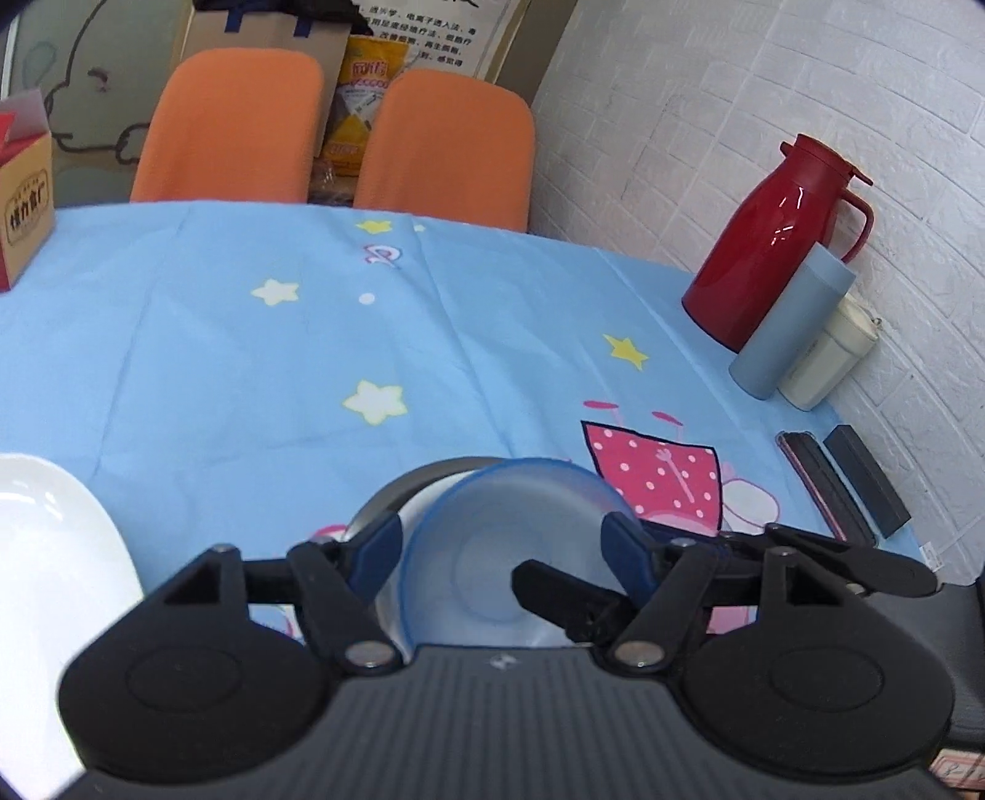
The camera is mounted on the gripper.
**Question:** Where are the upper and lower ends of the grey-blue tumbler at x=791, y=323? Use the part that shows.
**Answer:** x=833, y=254 and x=745, y=390

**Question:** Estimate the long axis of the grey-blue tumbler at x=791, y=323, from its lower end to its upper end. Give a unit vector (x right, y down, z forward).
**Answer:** x=0.28, y=-0.73, z=-0.63

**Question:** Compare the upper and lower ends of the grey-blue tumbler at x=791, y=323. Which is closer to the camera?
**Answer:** upper

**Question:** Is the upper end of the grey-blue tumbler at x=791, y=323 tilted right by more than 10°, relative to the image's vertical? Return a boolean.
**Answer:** true

